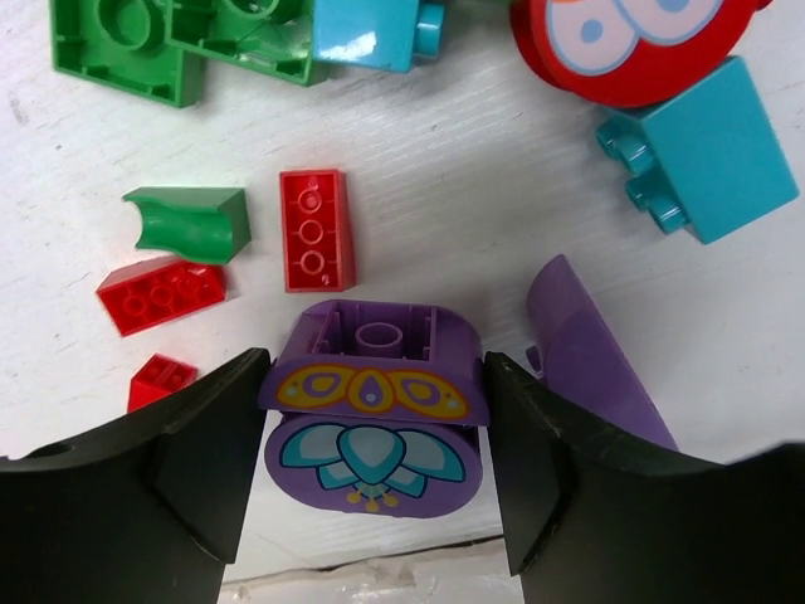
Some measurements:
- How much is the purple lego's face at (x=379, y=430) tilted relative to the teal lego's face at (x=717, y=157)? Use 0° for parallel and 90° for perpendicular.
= 2 degrees
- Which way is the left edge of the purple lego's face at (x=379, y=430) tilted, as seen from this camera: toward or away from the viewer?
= Away
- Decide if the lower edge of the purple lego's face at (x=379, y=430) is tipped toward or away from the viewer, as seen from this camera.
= Away
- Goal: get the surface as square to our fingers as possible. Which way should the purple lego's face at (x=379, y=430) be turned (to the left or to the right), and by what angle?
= Turn it 5 degrees right
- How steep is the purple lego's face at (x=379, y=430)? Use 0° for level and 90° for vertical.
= 2 degrees
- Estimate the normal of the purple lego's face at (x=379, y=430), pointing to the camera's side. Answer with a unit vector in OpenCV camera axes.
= [-0.07, 0.48, -0.87]
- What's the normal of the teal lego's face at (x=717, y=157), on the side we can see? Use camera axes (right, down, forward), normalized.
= [-0.10, 0.46, -0.88]
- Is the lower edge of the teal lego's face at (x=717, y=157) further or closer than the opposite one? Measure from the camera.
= Further
